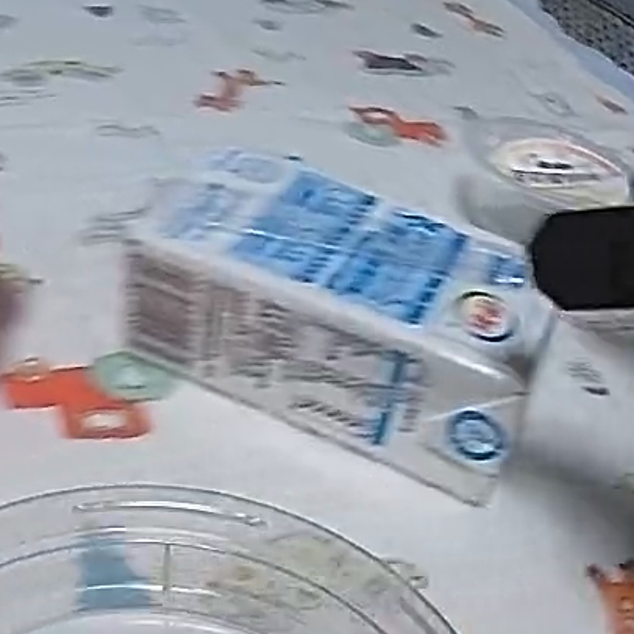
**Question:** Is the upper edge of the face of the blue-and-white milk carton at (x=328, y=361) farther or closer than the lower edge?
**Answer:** Closer

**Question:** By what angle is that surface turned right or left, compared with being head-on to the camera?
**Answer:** Left by 23 degrees

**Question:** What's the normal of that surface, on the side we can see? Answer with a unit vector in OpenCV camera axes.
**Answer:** x=-0.35, y=0.44, z=-0.83

